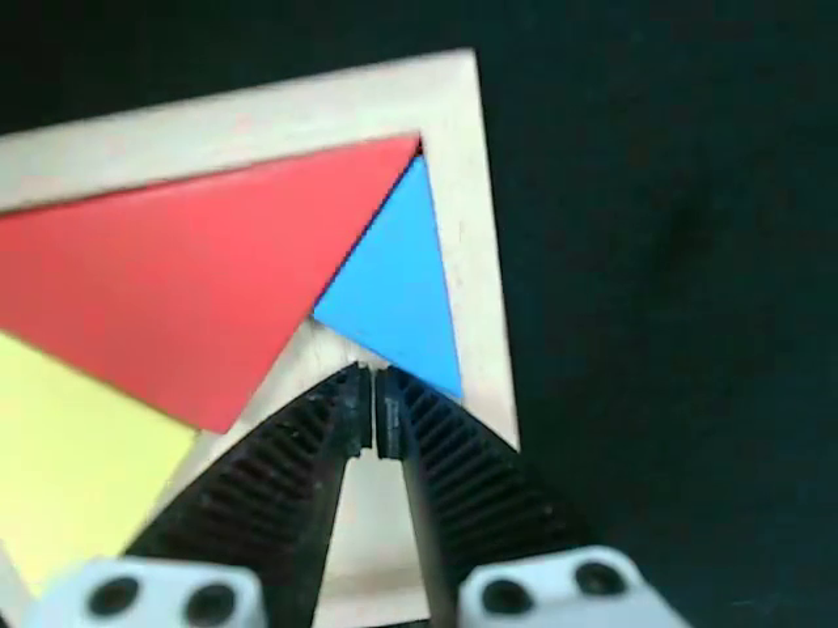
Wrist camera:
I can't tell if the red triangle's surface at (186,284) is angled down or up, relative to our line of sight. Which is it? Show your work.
Normal (right, down, forward): (0.13, 0.38, -0.91)
Result: Down.
